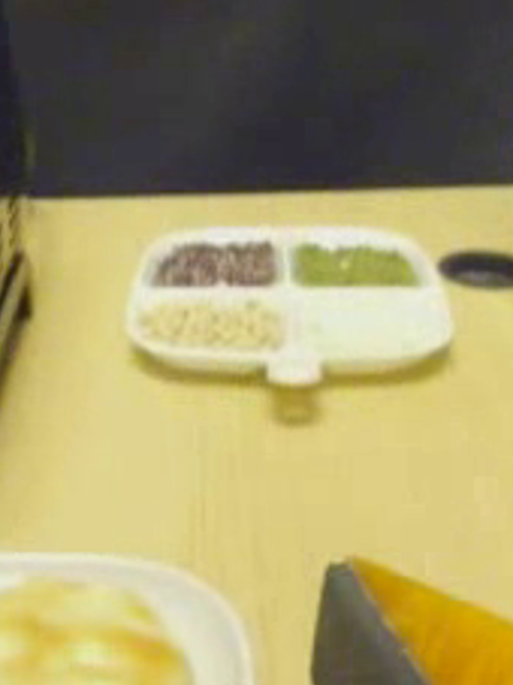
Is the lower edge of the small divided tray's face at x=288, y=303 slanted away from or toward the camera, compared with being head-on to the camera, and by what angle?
Toward by 60 degrees
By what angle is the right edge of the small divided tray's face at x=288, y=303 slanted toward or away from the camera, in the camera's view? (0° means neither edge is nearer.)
Away by 1 degree
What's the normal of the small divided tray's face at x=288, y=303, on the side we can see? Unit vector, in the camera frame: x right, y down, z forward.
(0.00, -0.84, -0.54)
